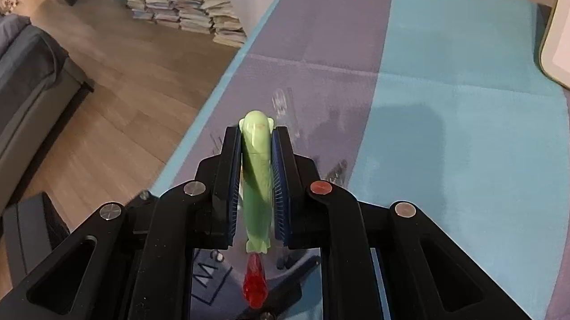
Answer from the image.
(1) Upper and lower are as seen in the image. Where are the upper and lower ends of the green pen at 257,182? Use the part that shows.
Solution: 255,110 and 259,254
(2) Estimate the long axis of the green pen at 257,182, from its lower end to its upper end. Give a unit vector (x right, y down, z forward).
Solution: (-0.02, -0.97, -0.25)
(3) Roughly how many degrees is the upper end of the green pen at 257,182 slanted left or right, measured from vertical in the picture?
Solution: 2° left
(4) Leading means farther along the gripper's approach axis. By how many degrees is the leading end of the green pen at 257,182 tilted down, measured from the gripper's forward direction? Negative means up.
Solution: -69
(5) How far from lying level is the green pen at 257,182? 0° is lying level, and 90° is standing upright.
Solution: 35°
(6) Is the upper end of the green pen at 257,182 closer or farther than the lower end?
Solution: Closer
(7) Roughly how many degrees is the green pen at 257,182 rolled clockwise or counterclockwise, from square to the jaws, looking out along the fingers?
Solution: 2° counterclockwise
